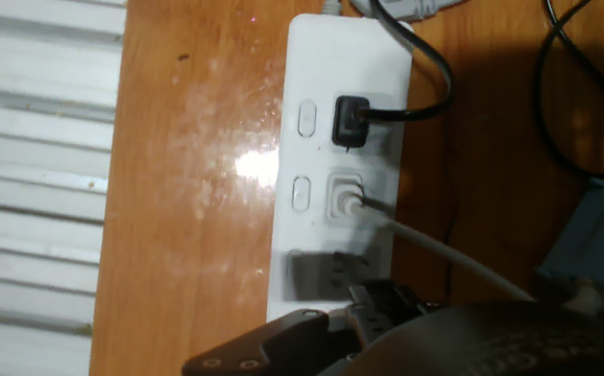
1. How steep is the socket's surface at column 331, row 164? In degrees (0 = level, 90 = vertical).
1°
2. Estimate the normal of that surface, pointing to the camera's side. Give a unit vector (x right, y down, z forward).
x=-0.01, y=0.04, z=-1.00
